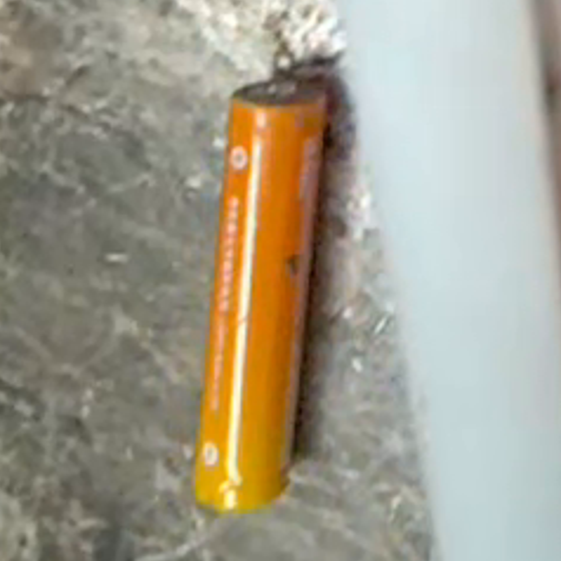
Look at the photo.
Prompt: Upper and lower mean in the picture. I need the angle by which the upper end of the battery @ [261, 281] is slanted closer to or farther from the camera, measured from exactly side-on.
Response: 20° closer to the camera

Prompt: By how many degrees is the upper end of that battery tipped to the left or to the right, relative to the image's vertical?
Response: 5° to the right

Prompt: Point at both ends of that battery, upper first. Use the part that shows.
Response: [282, 68] and [239, 512]

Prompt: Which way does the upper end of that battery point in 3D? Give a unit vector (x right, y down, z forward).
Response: [0.04, -0.94, -0.34]

